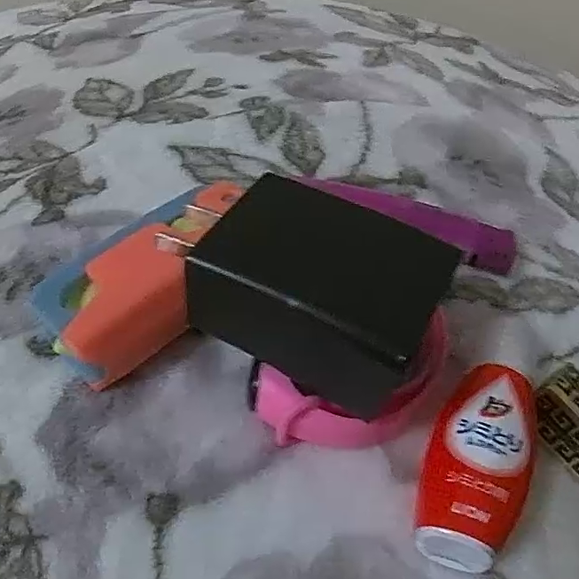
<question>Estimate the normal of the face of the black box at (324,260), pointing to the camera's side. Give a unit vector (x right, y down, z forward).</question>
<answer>(0.08, -0.64, -0.77)</answer>
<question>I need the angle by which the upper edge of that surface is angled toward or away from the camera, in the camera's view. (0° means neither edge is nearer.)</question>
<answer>43° away from the camera</answer>
